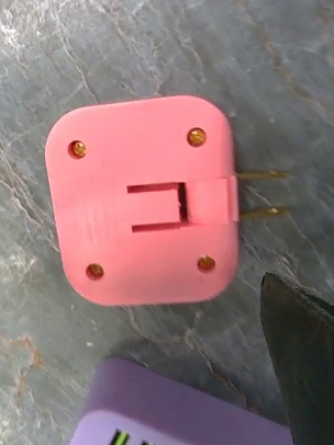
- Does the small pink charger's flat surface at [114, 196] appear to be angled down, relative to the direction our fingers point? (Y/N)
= N
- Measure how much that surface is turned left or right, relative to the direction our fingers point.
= 7° left.
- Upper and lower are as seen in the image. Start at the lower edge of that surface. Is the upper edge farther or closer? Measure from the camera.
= Closer.
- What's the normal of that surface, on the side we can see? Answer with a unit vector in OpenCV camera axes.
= (-0.03, 0.28, -0.96)
